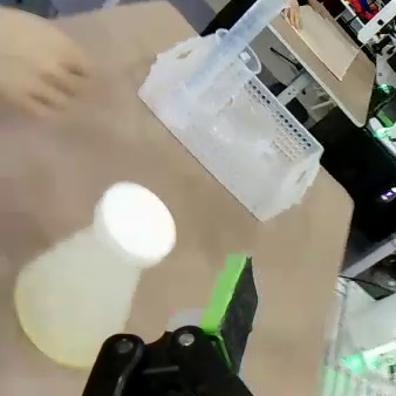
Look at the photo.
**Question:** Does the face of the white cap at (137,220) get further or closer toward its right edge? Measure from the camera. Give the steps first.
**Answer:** Normal (right, down, forward): [0.54, -0.48, -0.69]
Result: Further.

